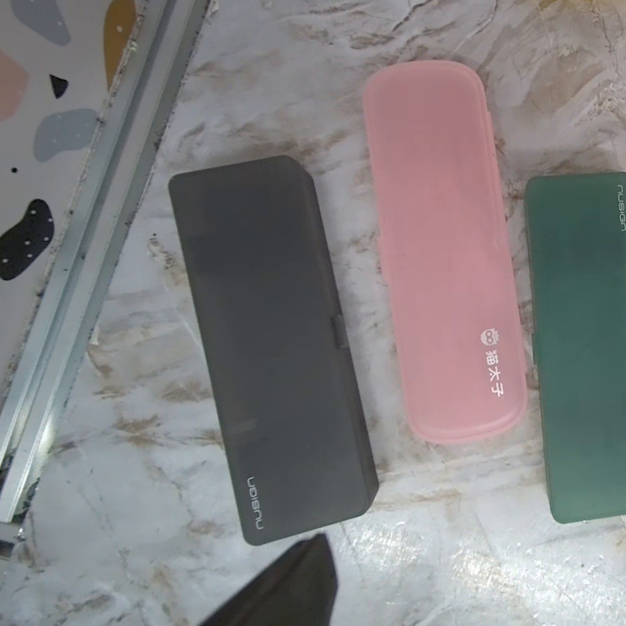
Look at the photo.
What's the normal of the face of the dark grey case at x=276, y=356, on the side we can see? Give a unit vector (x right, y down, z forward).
[-0.33, -0.03, -0.94]

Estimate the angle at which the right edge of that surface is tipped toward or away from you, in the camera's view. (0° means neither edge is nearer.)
toward by 23°

